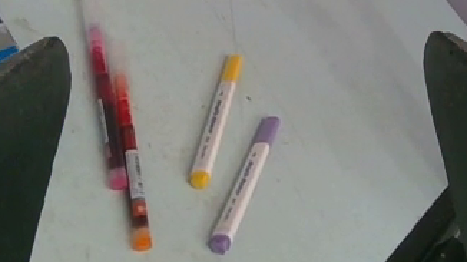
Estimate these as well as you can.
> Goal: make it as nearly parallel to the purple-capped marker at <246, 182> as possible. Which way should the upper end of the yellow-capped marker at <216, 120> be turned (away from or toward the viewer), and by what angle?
Turn it away from the viewer by 3 deg.
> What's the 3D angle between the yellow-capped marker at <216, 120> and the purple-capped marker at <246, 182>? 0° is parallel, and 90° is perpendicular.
9 deg.
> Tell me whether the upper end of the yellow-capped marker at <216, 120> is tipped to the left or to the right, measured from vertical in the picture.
Right.
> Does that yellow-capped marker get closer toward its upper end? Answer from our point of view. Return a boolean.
False
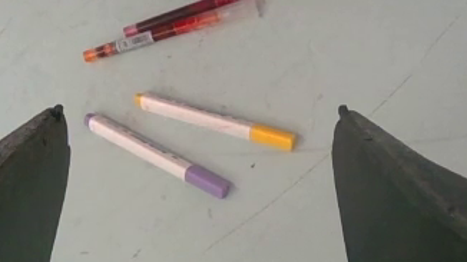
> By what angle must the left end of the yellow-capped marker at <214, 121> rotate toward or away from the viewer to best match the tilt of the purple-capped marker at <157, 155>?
0 deg.
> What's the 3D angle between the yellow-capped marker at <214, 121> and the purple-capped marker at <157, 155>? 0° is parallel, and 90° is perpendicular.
9 deg.
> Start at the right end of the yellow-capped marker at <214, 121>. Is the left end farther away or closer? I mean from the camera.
Farther away.
